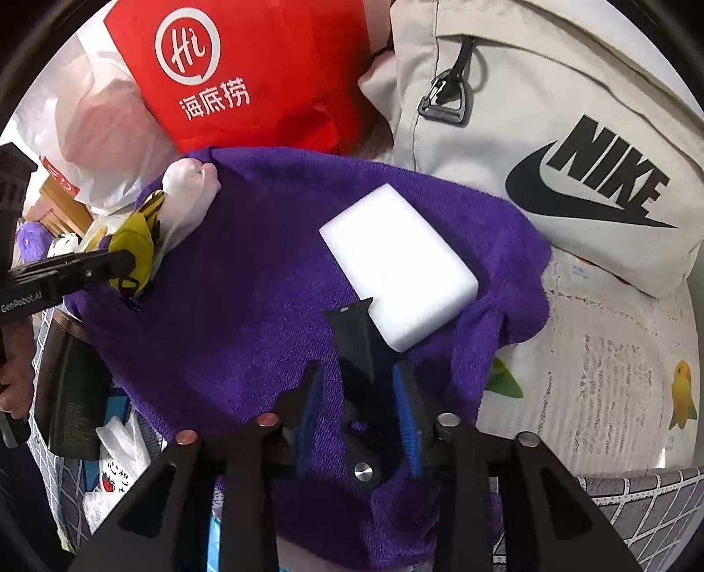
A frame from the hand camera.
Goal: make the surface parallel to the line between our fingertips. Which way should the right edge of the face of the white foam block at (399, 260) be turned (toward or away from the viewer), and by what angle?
turn it 21 deg away from the viewer
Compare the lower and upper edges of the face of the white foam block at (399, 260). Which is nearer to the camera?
lower
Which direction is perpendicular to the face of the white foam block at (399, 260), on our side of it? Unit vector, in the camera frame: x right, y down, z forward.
x=-0.37, y=-0.38, z=-0.85
